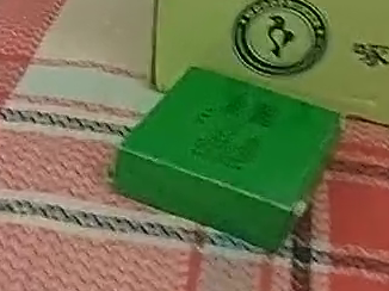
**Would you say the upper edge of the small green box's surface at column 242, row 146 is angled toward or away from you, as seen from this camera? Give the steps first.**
Normal (right, down, forward): [0.08, -0.79, -0.60]
Result: away from me

